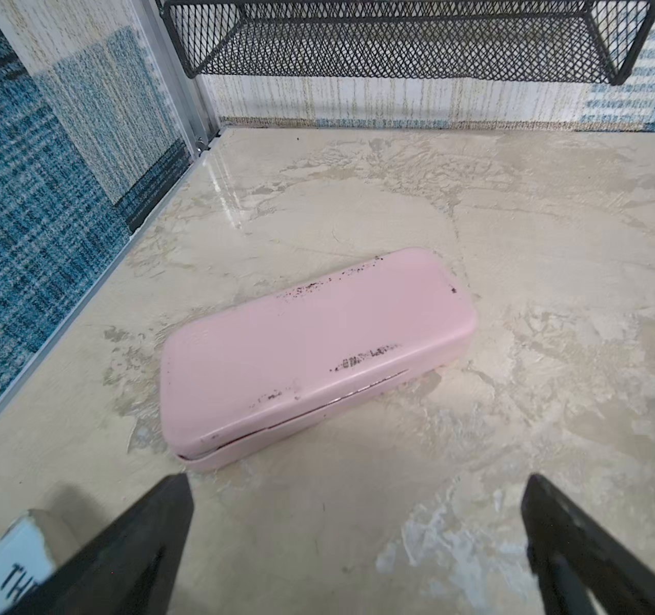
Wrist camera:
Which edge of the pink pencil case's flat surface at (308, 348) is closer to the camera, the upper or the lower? Lower.
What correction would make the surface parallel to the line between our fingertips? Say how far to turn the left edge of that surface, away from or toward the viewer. Turn it 4° toward the viewer.
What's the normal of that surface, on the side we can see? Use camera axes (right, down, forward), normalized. x=-0.12, y=-0.62, z=-0.77
